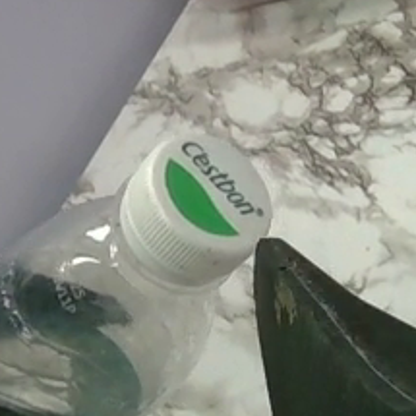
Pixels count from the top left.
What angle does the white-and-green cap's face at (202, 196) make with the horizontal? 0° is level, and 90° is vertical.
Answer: 66 deg
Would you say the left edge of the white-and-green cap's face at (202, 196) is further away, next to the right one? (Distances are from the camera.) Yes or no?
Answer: no
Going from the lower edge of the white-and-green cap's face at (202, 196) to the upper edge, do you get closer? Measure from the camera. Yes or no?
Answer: no
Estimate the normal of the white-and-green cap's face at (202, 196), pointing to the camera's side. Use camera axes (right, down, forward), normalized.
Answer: [0.46, -0.48, -0.74]
